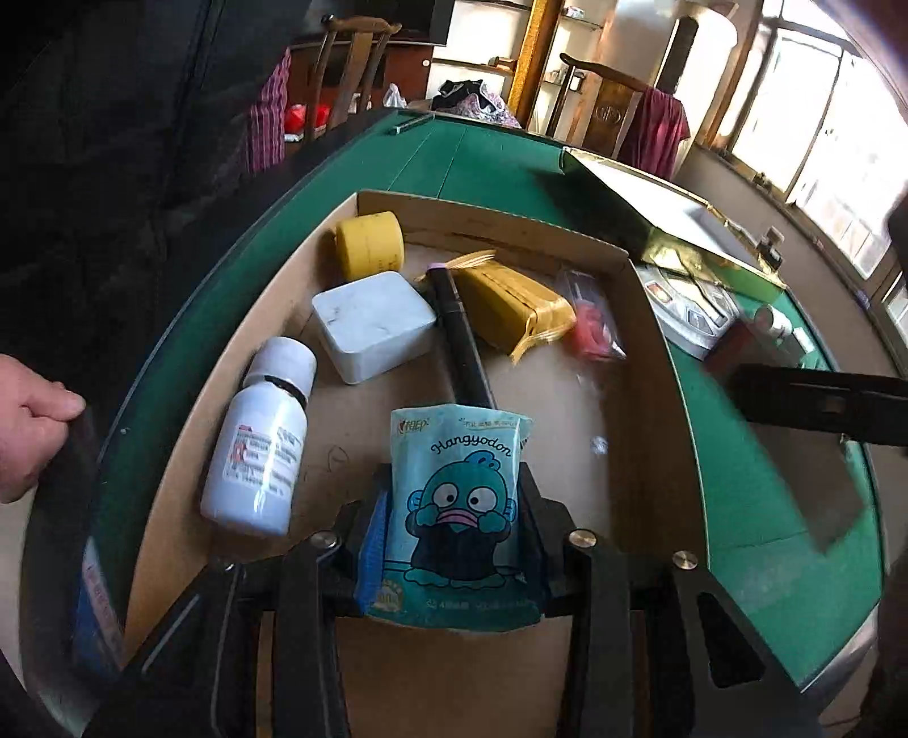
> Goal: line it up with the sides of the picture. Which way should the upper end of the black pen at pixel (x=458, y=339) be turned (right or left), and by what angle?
turn it right by 17 degrees
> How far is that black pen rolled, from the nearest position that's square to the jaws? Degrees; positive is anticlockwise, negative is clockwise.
19
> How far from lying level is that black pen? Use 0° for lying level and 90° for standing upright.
3 degrees
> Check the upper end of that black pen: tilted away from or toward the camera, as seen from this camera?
away from the camera
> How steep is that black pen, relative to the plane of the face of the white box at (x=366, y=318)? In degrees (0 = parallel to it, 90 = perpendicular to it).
4 degrees
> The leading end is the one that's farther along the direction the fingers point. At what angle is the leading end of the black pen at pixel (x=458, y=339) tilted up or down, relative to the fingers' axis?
up by 45 degrees
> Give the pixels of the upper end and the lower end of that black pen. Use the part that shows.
(x=435, y=265) and (x=480, y=414)
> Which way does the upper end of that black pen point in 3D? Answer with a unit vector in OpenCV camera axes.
(-0.23, -0.83, 0.51)
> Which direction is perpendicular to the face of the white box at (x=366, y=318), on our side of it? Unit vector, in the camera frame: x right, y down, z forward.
(0.14, -0.60, -0.79)
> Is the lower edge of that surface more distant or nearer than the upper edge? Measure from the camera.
nearer
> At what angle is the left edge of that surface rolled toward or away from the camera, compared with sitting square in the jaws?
toward the camera by 7 degrees
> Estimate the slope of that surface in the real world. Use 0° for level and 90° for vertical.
2 degrees
